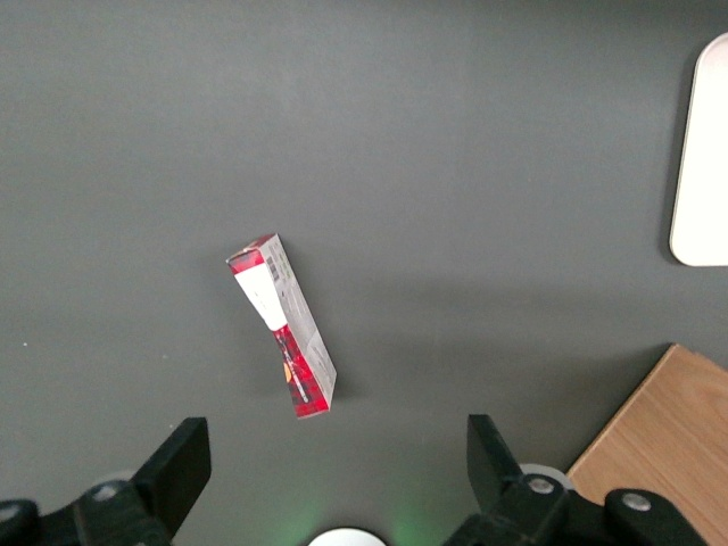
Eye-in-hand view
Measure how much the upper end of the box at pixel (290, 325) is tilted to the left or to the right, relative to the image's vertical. Left by 25 degrees
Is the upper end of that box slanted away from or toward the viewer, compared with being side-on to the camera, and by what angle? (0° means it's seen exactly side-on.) Toward by 15 degrees
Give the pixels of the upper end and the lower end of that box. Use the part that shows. (251, 240) and (330, 409)
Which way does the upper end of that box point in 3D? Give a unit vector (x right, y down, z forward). (-0.37, -0.90, -0.22)
